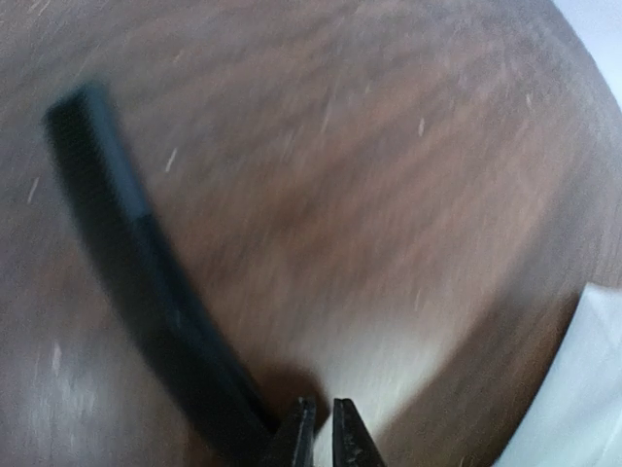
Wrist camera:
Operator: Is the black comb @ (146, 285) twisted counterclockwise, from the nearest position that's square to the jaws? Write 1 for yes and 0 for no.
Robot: 1
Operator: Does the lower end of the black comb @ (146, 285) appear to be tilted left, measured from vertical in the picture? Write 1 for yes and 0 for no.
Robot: 0
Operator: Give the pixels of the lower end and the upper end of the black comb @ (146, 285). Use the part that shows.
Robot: (259, 458) and (71, 90)
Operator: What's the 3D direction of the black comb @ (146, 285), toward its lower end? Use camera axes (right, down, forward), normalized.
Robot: [0.48, 0.88, 0.00]
